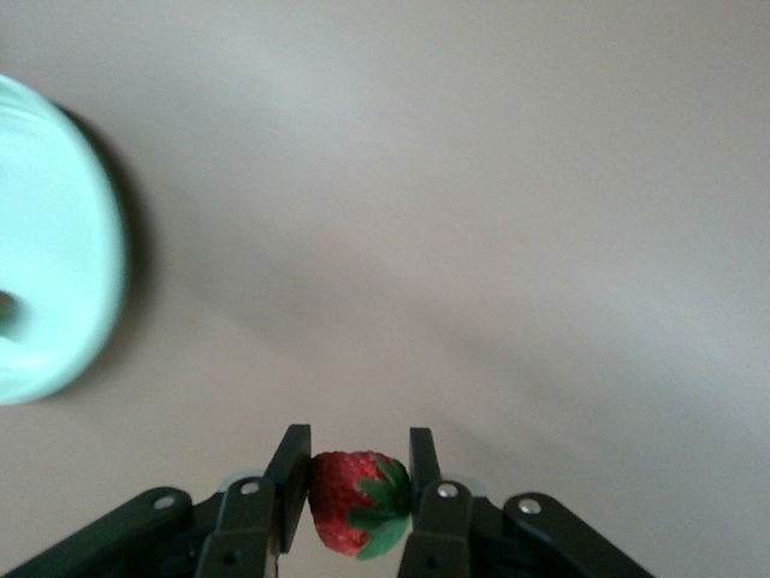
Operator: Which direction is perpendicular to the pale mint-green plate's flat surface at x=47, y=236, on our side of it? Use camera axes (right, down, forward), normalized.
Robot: [-0.19, 0.11, -0.98]
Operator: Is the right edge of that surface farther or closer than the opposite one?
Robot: closer
